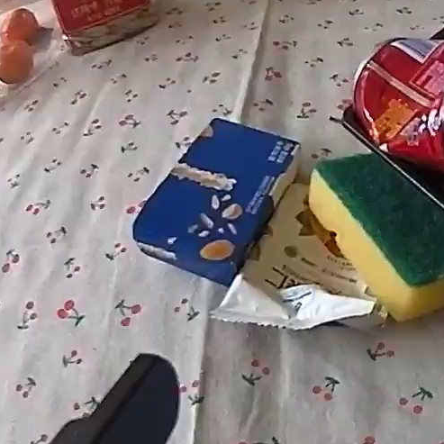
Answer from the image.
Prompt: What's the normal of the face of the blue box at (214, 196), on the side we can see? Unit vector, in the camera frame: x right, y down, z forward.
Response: (-0.08, -0.63, -0.77)

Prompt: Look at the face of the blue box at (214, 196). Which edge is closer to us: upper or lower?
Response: Lower.

